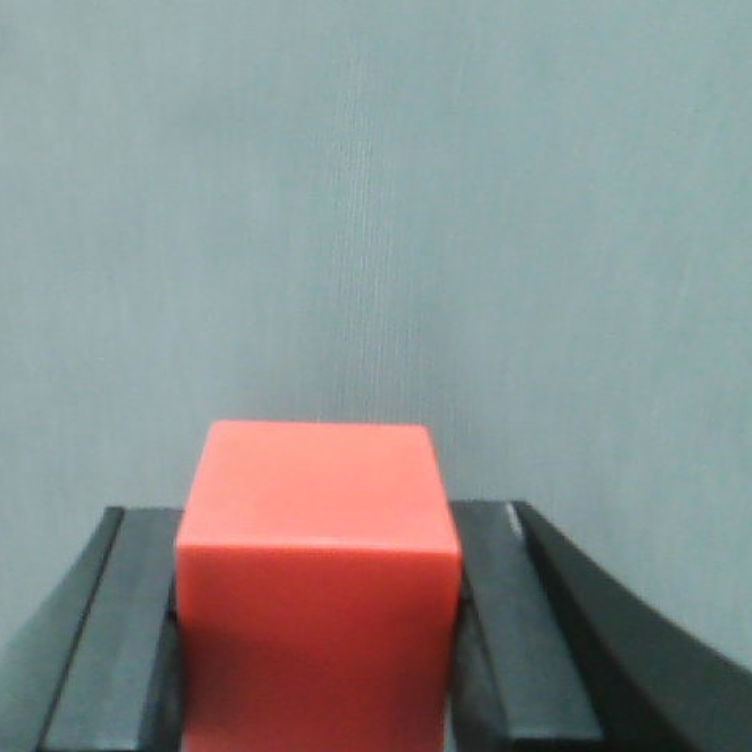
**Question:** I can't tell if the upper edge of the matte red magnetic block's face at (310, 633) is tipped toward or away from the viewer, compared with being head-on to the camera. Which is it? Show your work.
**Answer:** Normal (right, down, forward): [0.07, 0.41, -0.91]
Result: toward

